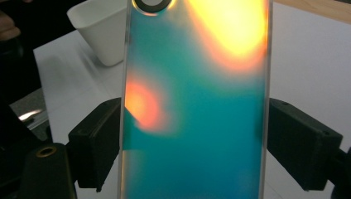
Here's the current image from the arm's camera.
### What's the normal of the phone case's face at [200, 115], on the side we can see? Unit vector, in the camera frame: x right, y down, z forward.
[-0.05, 0.05, -1.00]

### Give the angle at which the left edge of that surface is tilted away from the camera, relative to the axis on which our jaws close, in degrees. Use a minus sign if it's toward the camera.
3

